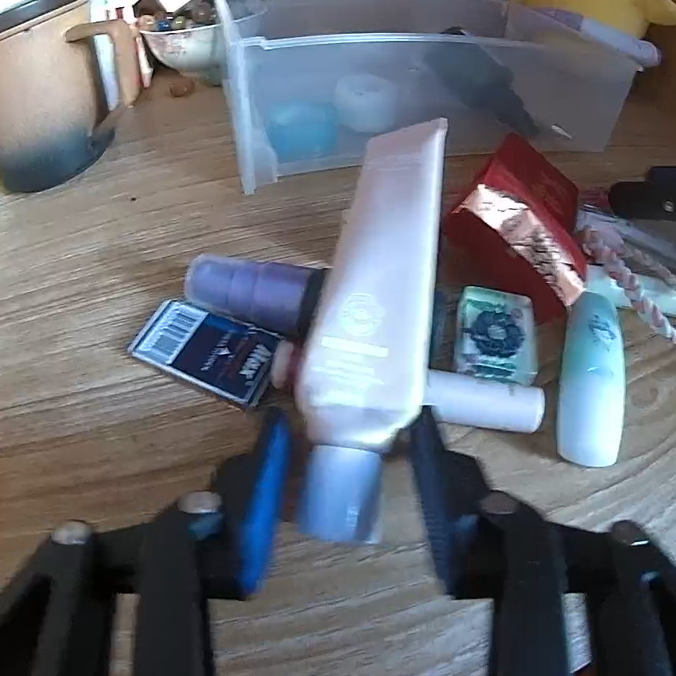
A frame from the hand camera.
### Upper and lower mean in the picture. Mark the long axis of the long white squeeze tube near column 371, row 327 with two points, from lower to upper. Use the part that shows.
column 327, row 539 and column 410, row 112

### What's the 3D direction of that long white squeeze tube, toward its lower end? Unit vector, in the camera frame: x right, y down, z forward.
x=-0.21, y=0.91, z=-0.36

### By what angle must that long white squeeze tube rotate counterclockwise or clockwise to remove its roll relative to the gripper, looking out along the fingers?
Turn it counterclockwise by 15 degrees.

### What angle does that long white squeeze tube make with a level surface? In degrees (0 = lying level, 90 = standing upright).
14 degrees.

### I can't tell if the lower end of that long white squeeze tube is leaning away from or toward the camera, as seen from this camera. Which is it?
Toward.

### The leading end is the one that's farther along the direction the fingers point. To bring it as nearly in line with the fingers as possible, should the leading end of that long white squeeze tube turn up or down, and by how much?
Turn it down by 49 degrees.

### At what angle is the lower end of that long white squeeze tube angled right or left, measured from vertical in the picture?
Left by 11 degrees.

